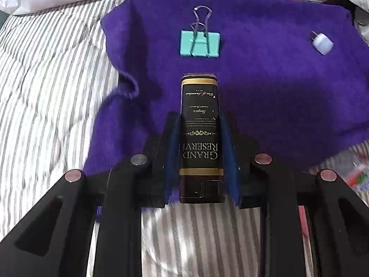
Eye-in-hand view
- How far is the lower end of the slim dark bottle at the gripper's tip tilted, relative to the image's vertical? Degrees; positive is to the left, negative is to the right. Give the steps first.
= Ends: lower [202, 203]; upper [200, 73]
Result: -1
